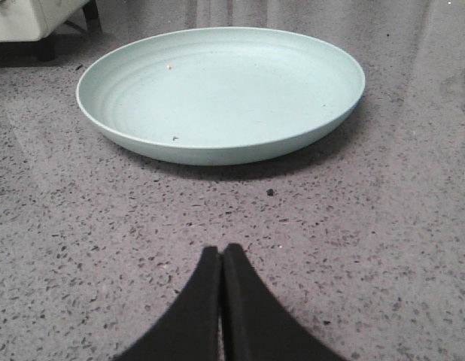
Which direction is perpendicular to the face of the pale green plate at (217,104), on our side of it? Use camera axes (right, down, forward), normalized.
x=-0.03, y=-0.76, z=-0.65
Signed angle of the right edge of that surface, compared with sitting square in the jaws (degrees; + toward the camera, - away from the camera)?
1
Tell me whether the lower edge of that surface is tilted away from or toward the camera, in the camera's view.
Toward.
